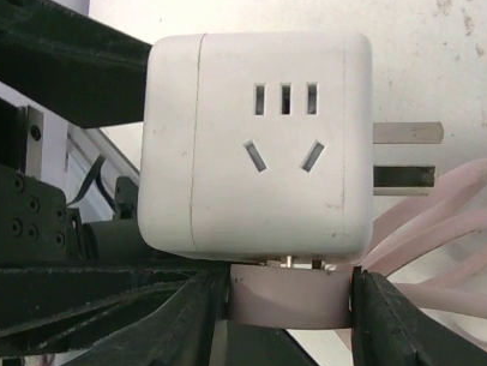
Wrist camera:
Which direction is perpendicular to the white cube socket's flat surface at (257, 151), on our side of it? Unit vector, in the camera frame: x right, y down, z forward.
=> (-0.20, -0.20, -0.96)
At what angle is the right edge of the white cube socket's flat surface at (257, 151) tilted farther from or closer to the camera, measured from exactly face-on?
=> 10 degrees closer to the camera.
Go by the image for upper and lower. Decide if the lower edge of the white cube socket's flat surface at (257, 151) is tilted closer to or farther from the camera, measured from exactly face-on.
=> Closer to the camera.
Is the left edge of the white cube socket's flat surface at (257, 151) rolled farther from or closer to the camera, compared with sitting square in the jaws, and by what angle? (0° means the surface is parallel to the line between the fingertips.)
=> 6 degrees farther from the camera.
